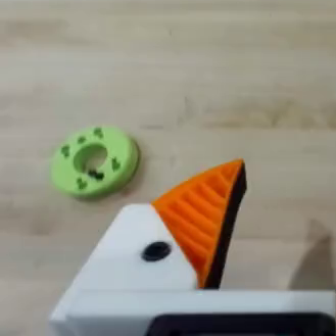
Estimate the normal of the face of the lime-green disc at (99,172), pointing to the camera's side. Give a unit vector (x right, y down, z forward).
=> x=-0.39, y=-0.41, z=-0.83
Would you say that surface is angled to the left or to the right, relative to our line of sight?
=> to the left
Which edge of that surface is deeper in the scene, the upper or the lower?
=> the upper edge
